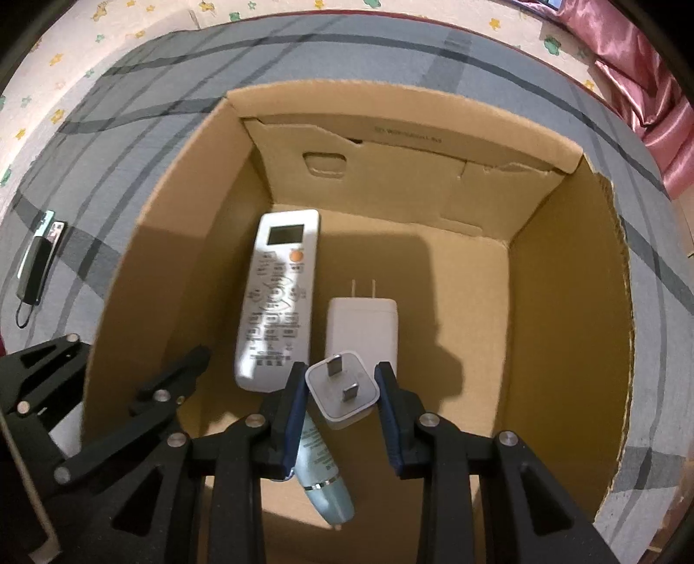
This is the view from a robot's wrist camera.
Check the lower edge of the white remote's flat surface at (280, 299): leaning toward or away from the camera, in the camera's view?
Toward

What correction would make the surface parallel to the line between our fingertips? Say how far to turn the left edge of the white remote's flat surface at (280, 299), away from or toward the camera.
Turn it toward the camera by 5 degrees

